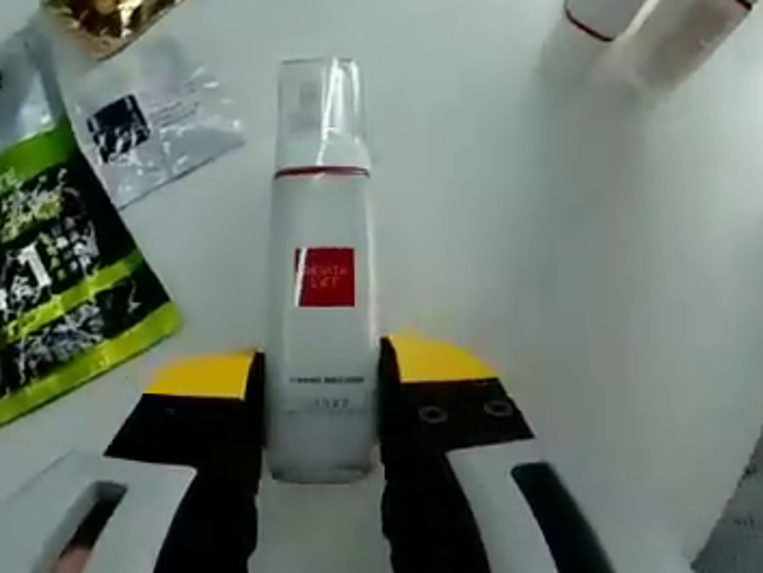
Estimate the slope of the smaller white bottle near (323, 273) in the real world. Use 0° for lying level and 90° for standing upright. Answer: 2°
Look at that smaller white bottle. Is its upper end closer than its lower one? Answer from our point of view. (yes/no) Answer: no
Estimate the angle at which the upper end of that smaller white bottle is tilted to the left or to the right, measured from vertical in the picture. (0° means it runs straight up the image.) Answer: 0°
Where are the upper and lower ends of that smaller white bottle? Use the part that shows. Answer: (319, 59) and (322, 483)
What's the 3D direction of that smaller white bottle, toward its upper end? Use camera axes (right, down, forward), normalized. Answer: [-0.05, -0.98, 0.17]
